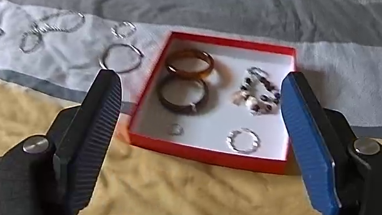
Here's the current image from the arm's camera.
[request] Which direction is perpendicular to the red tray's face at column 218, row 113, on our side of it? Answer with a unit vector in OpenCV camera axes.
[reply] (-0.02, -0.59, -0.81)
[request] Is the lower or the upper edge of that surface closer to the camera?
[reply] lower
